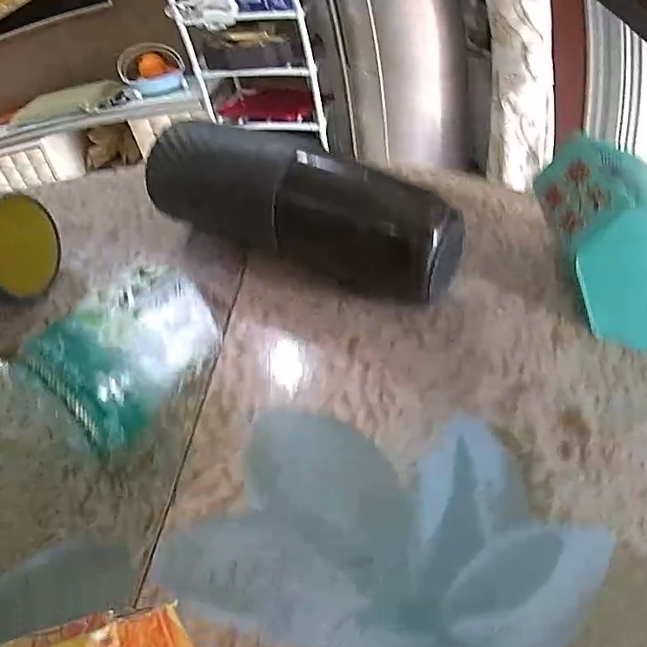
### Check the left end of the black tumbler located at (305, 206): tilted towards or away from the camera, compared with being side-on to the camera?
Away from the camera

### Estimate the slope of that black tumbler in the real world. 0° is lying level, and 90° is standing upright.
7°

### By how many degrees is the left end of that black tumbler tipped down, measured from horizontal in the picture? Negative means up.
-20

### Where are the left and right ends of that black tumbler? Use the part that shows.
(147, 161) and (454, 274)

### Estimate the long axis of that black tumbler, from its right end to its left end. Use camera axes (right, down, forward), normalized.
[-0.85, -0.42, 0.30]

